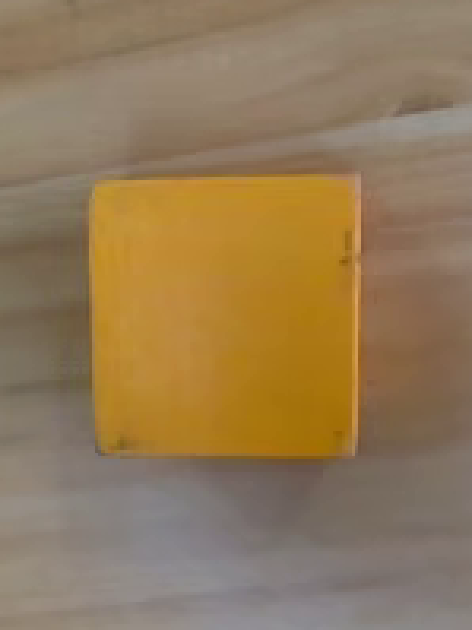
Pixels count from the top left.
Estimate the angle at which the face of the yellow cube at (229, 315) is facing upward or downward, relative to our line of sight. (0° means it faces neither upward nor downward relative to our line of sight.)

6 deg down

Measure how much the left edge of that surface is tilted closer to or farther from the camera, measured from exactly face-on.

4 deg farther

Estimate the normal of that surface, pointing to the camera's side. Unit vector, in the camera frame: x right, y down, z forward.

[-0.07, 0.11, -0.99]

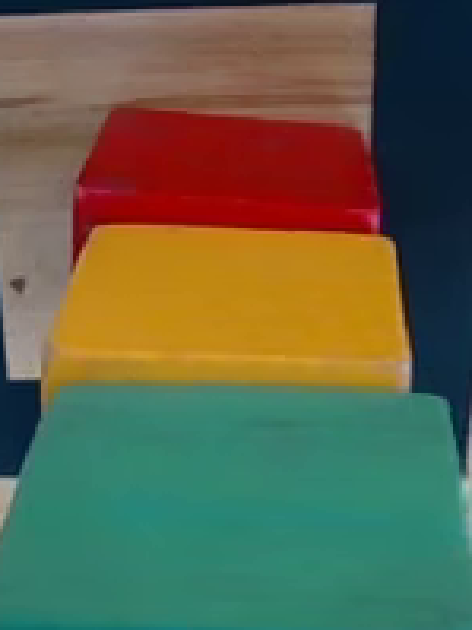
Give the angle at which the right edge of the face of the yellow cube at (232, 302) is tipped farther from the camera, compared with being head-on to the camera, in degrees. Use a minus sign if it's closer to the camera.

5

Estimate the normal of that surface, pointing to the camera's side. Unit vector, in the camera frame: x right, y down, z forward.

[0.04, -0.87, -0.49]

